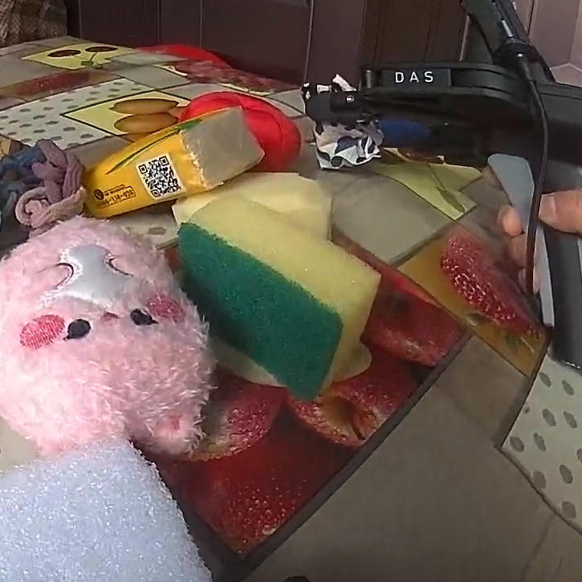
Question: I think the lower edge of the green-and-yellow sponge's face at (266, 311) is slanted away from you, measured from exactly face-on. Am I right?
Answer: yes

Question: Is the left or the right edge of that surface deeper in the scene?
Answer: left

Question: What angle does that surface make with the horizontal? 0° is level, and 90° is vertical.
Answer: 84°

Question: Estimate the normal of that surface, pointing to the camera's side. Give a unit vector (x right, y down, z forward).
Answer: [-0.53, 0.49, -0.69]

